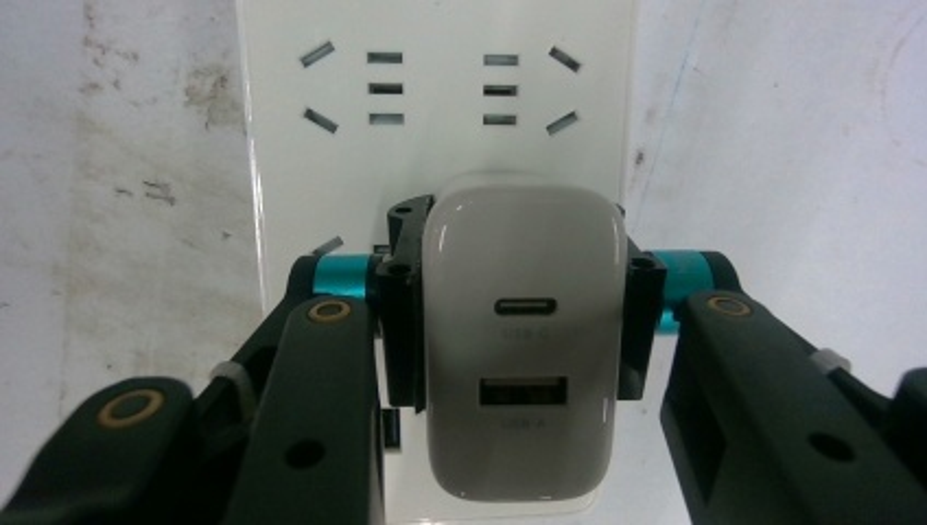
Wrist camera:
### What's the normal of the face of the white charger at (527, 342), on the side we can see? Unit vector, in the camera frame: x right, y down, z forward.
[0.04, 0.18, -0.98]

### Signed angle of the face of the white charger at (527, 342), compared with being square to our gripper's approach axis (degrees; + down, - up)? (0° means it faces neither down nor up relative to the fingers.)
-7

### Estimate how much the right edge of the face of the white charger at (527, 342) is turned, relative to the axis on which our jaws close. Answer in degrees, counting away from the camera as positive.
2

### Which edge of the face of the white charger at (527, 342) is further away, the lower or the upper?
Lower.

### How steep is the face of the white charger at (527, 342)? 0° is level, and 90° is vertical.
3°.

